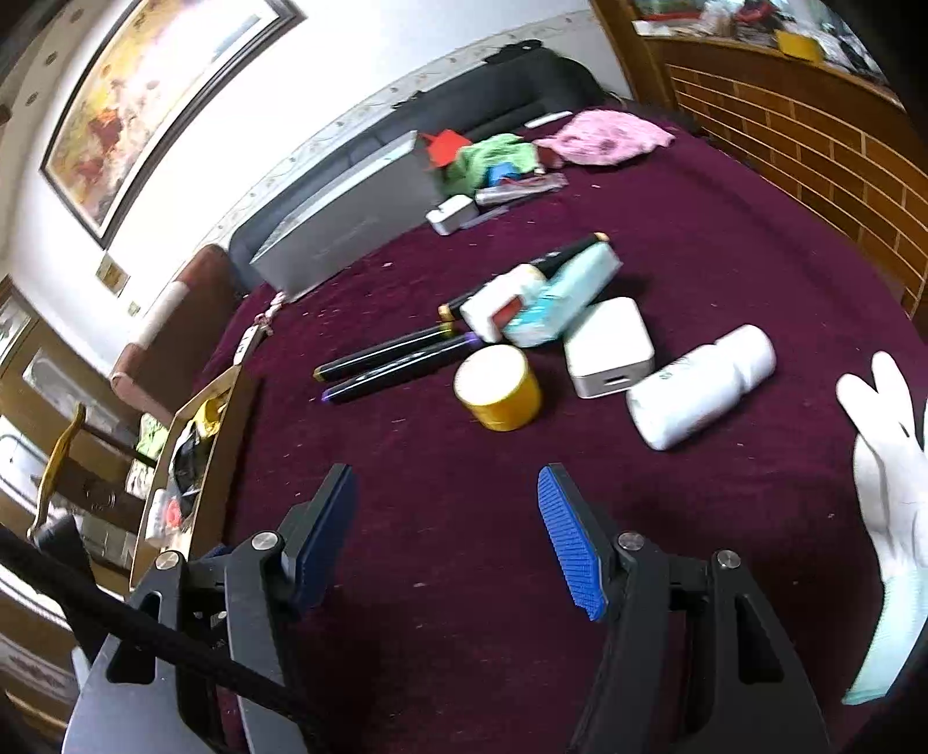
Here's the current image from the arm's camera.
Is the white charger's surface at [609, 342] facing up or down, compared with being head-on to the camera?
up
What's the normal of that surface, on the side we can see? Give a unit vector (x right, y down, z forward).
x=-0.46, y=-0.55, z=-0.70
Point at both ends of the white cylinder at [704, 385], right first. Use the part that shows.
[766, 335] and [638, 430]
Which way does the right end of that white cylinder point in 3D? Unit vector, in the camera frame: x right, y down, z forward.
x=0.87, y=-0.49, z=-0.10
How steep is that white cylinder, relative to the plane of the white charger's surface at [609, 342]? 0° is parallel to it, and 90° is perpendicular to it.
3 degrees
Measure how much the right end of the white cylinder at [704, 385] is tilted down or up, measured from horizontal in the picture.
36 degrees up
